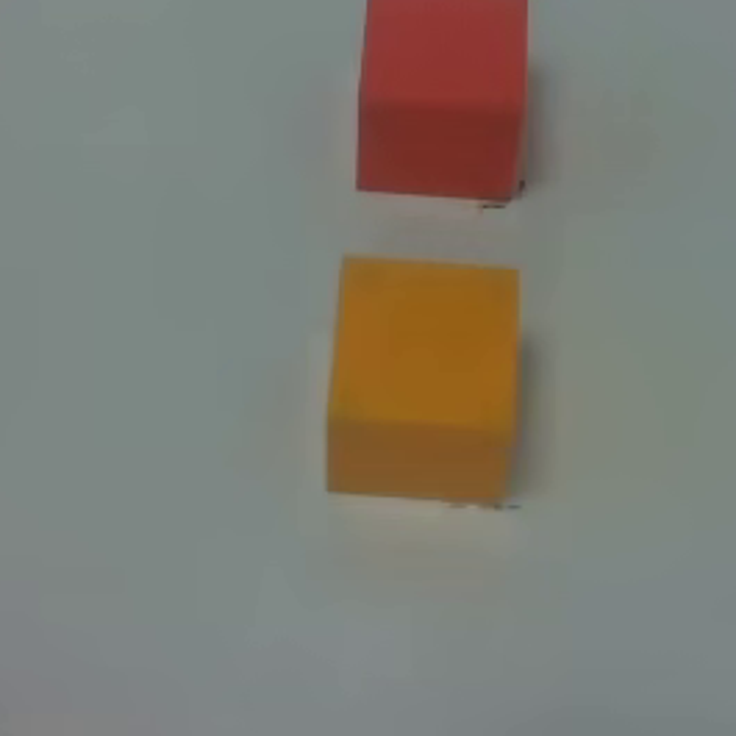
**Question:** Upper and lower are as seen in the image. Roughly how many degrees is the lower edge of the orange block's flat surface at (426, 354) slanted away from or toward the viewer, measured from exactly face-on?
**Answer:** toward the viewer by 26 degrees

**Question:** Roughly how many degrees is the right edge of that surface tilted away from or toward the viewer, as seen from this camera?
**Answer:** away from the viewer by 4 degrees

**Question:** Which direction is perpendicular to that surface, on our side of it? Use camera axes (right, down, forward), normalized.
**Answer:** (0.03, -0.43, -0.90)

